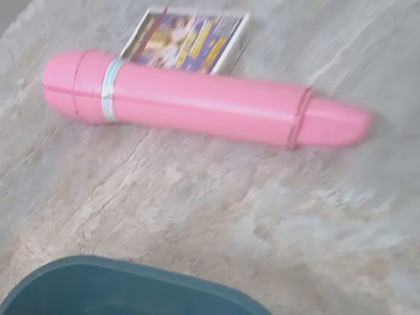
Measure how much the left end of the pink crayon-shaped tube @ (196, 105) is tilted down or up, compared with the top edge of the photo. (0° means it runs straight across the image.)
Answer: 8 deg up
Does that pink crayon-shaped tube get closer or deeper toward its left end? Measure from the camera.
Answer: Deeper
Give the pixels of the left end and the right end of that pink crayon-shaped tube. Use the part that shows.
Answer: (43, 83) and (368, 129)
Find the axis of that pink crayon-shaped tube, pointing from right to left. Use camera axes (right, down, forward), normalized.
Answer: (-0.93, -0.22, 0.28)
